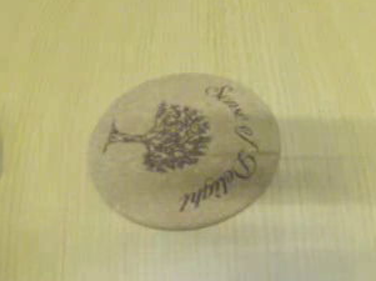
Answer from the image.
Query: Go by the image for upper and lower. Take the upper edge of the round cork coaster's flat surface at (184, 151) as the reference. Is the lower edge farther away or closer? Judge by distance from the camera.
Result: closer
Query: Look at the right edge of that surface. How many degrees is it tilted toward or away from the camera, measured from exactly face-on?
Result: 7° toward the camera
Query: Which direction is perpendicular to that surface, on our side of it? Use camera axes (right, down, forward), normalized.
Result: (-0.09, -0.54, -0.84)
